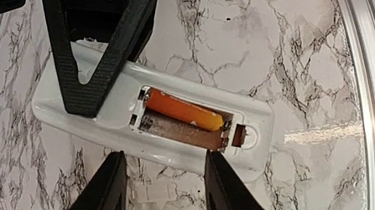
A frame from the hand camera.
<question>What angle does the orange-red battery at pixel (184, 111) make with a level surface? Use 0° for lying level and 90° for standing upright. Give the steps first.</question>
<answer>Ends: right (222, 126); left (146, 95)
Axis, left to right (right, down, forward): (0.91, 0.39, 0.16)
Up: (-0.35, -0.16, -0.92)
Result: 32°</answer>
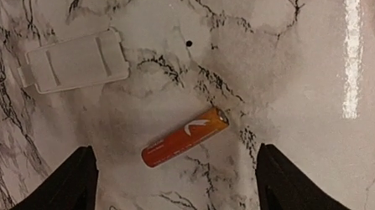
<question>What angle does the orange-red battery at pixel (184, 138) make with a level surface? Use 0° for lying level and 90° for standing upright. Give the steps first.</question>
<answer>Ends: left (143, 160); right (224, 114)
Axis, right to left (right, down, forward): (-0.78, 0.51, 0.37)
Up: (-0.16, 0.43, -0.89)
Result: 1°</answer>
